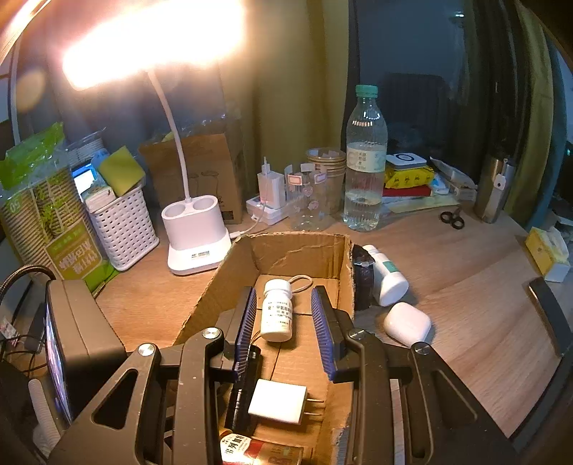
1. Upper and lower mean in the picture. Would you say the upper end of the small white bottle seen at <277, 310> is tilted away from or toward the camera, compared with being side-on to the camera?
away from the camera
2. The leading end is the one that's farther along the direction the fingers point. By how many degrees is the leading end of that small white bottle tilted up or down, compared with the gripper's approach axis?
up by 29 deg
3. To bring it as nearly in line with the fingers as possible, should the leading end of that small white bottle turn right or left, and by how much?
0 deg
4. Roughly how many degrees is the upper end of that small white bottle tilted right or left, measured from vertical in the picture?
right by 1 deg
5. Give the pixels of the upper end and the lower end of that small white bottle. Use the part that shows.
<277, 279> and <276, 342>
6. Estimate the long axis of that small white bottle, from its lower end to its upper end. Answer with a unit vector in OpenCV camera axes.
(-0.02, -0.69, 0.73)
